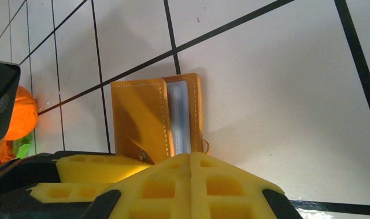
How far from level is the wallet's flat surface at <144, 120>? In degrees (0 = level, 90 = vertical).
4°

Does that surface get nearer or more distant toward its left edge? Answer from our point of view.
more distant

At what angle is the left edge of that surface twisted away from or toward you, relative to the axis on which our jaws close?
41° away

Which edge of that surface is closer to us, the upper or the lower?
upper

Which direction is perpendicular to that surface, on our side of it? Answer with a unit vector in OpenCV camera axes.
[-0.67, 0.12, -0.73]

